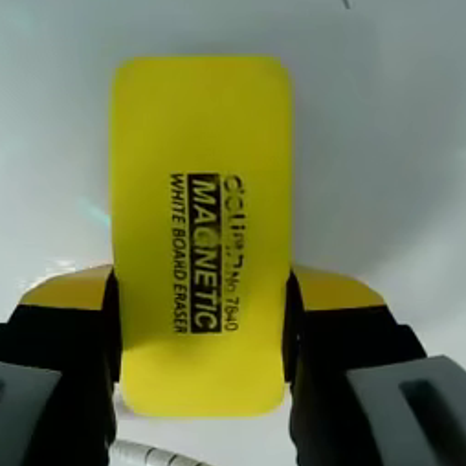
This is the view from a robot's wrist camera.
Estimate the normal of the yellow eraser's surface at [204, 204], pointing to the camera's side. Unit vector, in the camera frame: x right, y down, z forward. [0.11, 0.11, -0.99]
